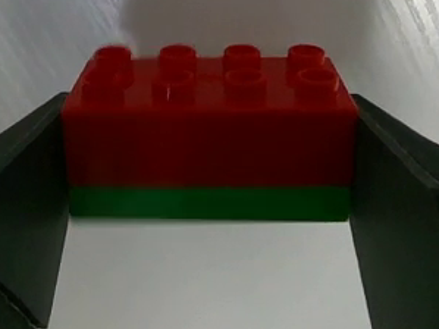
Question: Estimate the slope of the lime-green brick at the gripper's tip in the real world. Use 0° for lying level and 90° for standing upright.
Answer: 5°

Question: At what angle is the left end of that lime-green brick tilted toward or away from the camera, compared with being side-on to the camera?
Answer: 2° away

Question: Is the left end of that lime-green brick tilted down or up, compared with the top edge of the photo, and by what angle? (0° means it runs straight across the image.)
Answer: 1° up

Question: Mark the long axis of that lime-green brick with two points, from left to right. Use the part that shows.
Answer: [68, 201] and [349, 205]

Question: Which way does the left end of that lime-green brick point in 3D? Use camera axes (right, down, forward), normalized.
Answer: x=-1.00, y=-0.01, z=0.01

